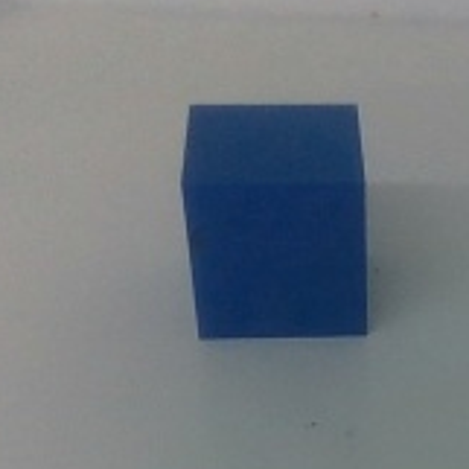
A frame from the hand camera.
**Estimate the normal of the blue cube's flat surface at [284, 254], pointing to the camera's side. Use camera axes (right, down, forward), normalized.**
x=-0.07, y=0.49, z=-0.87

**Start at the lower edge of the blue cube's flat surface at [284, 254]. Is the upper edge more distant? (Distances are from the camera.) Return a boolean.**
False

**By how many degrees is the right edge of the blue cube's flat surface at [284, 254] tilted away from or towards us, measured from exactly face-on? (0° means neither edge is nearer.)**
3 degrees towards.

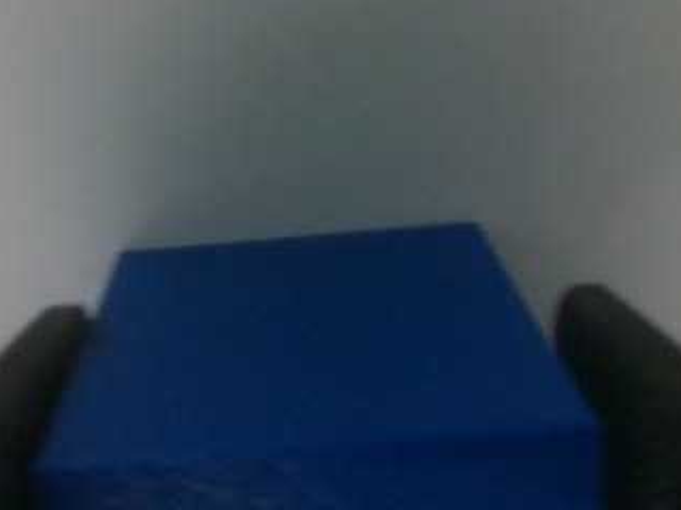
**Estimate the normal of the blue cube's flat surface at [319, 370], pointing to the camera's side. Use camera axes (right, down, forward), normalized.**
x=-0.01, y=-0.89, z=-0.45

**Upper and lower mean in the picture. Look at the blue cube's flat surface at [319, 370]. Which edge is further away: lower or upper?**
Upper.

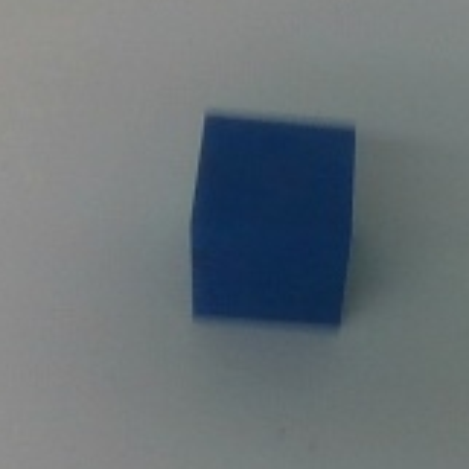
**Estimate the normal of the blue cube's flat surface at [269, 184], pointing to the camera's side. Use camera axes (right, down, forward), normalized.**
x=0.02, y=-0.66, z=-0.75

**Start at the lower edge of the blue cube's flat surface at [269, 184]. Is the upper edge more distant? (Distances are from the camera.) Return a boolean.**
True

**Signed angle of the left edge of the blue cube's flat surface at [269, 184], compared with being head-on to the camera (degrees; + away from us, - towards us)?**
-4

